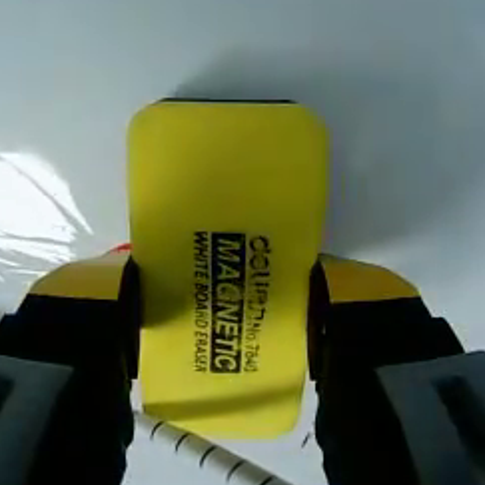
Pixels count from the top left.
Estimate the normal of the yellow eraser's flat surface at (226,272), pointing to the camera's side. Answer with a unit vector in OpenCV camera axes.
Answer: [0.02, 0.32, -0.95]
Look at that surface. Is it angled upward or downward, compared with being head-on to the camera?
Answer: Down
